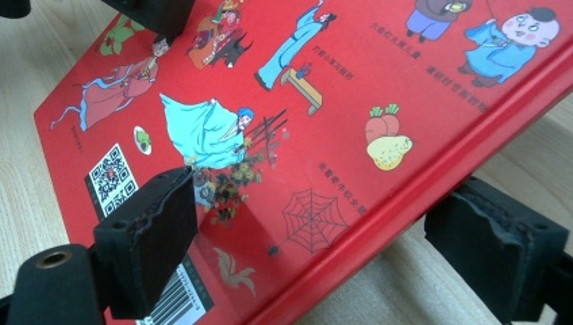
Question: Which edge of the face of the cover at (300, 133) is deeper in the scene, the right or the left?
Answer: left

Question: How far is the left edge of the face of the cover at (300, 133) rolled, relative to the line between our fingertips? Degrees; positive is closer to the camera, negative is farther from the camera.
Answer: -24

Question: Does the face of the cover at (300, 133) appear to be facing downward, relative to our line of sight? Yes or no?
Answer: no

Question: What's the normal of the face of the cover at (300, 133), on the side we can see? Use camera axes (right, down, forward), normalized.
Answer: (-0.40, -0.24, -0.88)

